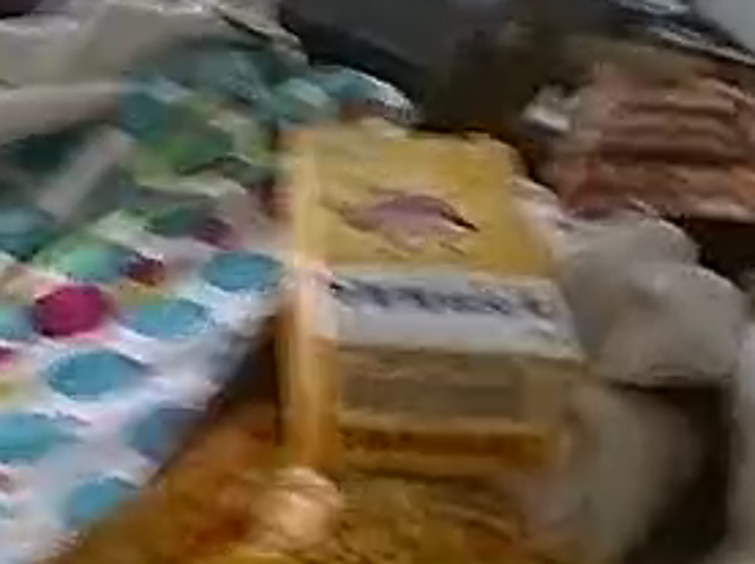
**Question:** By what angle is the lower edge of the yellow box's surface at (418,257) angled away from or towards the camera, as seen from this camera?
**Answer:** Towards by 60°

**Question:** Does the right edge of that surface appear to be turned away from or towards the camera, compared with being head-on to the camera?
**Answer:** Away

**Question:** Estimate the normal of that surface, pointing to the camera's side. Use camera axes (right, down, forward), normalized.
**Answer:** x=0.13, y=-0.85, z=-0.52

